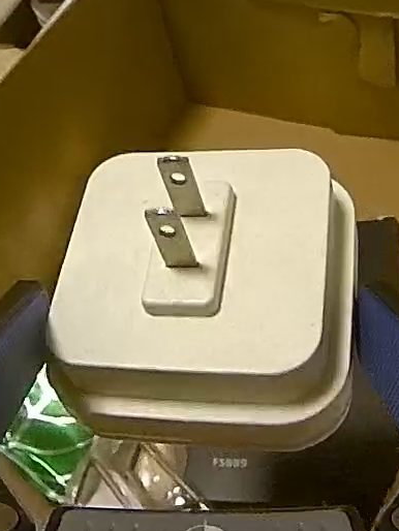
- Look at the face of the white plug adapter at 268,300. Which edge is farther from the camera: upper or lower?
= upper
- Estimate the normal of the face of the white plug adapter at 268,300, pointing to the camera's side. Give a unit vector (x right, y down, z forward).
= [-0.19, -0.54, -0.82]
